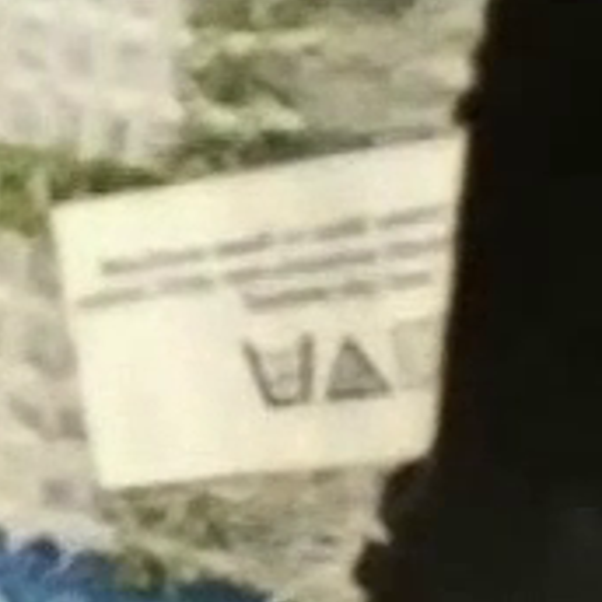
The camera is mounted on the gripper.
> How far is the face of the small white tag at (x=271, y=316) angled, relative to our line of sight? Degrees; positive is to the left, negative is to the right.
4
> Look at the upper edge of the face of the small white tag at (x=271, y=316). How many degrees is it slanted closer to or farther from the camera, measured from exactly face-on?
5 deg closer
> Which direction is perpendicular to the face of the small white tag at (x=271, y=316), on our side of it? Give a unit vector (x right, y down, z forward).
(-0.06, 0.08, -1.00)
